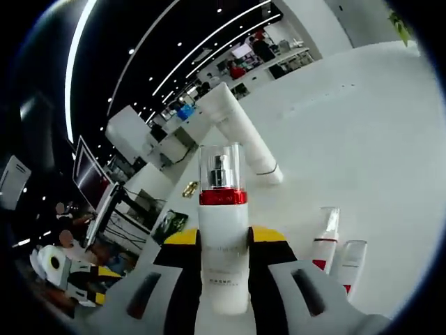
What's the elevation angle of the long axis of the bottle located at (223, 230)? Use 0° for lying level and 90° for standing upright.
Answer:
36°.
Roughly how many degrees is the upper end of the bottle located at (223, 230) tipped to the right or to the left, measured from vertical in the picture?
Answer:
1° to the left.
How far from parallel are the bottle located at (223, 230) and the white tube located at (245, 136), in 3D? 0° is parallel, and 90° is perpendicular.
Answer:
52°.
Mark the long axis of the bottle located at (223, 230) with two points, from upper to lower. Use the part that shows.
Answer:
(221, 143) and (226, 314)
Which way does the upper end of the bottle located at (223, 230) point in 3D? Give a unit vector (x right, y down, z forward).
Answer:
x=-0.02, y=-0.98, z=0.17
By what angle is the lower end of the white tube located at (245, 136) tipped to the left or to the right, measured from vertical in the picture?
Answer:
37° to the right.
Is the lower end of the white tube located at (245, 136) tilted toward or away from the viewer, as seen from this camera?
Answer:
Away from the viewer.
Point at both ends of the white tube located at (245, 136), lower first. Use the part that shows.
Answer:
(278, 184) and (209, 91)
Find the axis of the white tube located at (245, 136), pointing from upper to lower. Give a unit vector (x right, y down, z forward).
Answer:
x=0.61, y=0.68, z=0.41
